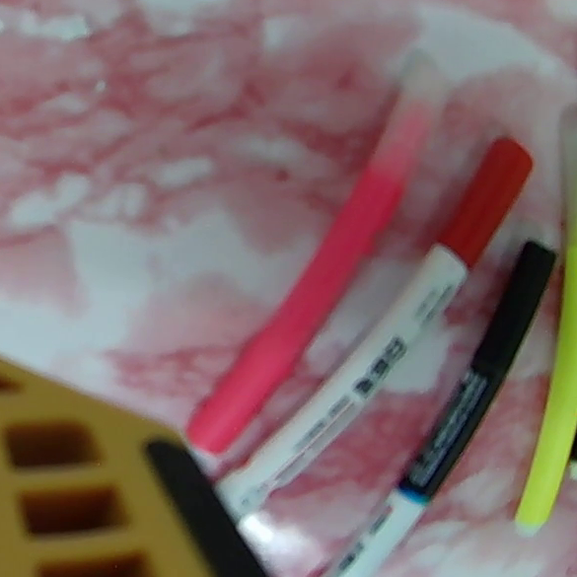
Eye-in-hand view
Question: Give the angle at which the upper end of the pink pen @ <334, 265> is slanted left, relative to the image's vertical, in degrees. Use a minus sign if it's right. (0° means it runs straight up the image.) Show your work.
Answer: Ends: upper <438, 63>; lower <196, 447>
Result: -32

